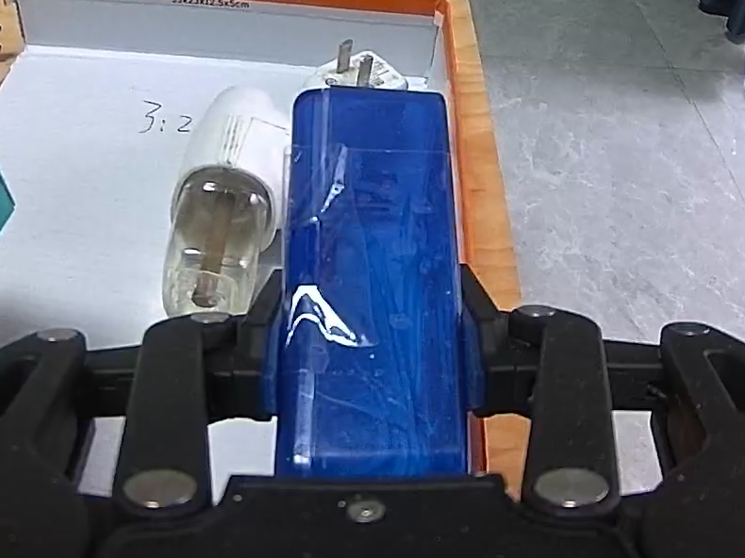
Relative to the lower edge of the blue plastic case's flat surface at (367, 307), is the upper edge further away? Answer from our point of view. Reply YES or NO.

YES

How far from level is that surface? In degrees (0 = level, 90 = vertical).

9°

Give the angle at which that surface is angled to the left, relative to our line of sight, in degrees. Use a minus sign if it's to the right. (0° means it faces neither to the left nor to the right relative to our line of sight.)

-3

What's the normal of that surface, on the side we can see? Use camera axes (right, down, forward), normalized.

[0.06, -0.43, -0.90]

